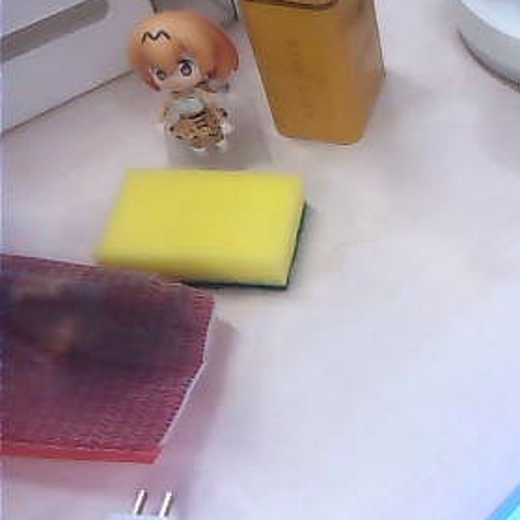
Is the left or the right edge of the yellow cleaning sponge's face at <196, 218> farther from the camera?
left

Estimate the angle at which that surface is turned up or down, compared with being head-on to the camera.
38 degrees up

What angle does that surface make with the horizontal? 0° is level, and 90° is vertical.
2 degrees

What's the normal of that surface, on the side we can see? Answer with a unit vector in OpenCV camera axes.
x=-0.21, y=-0.56, z=-0.80

